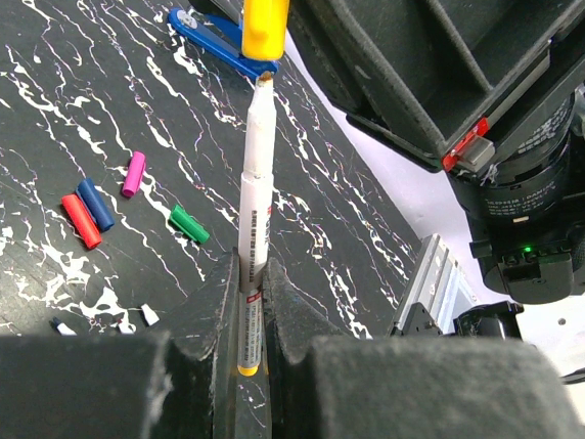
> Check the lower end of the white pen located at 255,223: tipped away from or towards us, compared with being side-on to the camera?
Away from us
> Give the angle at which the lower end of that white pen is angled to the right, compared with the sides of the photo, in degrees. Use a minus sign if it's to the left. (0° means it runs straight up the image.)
-3
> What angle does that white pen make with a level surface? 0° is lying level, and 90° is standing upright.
44°
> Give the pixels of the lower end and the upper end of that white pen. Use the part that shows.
245,376 and 264,71
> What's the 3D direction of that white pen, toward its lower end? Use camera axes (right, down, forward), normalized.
x=-0.09, y=0.89, z=0.44
